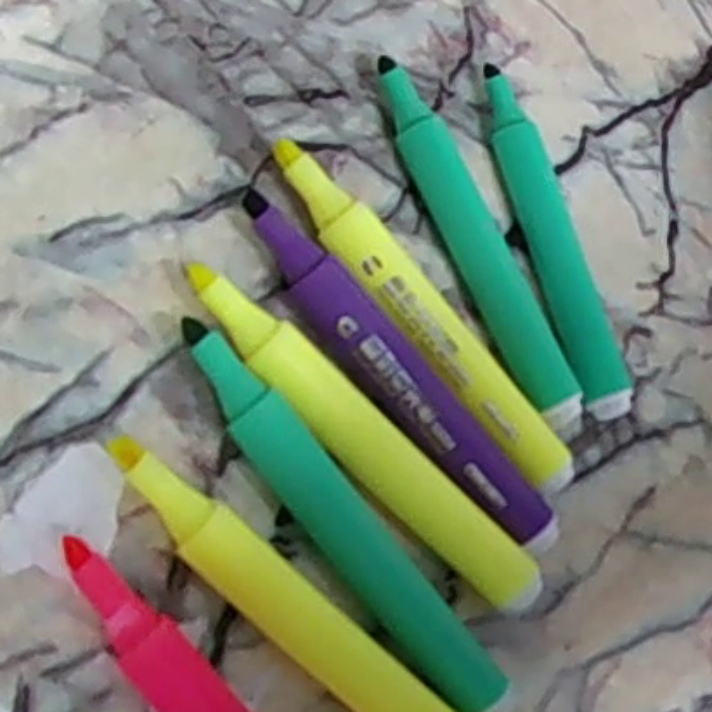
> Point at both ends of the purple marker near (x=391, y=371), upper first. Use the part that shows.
(x=239, y=197) and (x=550, y=546)
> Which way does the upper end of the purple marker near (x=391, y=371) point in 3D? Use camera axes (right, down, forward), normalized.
(-0.67, -0.73, -0.12)
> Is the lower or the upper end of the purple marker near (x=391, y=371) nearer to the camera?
The upper end.
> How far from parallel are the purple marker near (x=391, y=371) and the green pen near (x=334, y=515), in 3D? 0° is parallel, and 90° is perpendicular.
7 deg.
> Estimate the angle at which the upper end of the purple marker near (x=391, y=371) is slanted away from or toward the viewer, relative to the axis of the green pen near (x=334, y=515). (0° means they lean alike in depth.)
4 deg toward the viewer.
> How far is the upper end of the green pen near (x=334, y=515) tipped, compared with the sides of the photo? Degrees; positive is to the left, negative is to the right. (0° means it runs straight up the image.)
38
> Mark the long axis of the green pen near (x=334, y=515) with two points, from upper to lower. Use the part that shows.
(x=186, y=319) and (x=492, y=709)
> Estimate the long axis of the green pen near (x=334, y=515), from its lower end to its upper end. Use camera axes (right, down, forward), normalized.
(-0.60, -0.80, -0.06)
